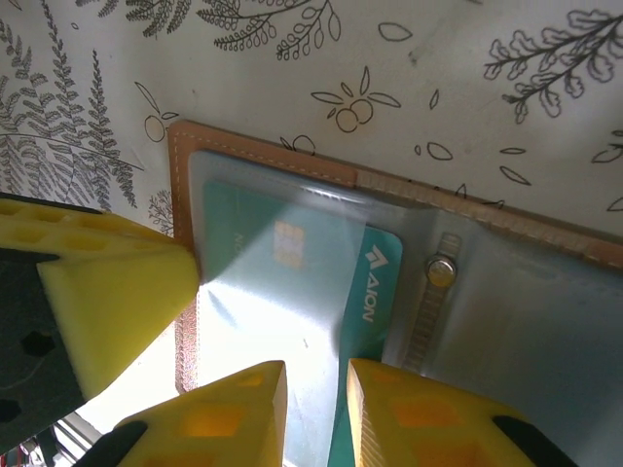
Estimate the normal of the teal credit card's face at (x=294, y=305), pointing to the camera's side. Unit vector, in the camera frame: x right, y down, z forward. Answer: (-0.50, 0.36, -0.79)
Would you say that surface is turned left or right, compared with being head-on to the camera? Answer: Left.
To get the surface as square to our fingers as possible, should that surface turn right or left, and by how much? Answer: Turn it right by 30°.
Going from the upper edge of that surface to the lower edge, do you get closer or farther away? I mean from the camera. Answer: Farther away.
